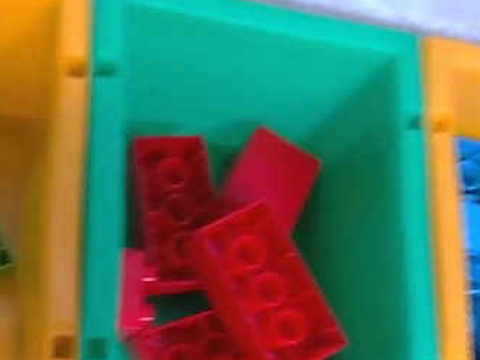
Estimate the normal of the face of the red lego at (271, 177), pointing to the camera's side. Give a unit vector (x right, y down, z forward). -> x=0.36, y=-0.40, z=-0.84
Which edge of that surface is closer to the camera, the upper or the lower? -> The lower edge.
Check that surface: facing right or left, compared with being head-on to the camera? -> Right.
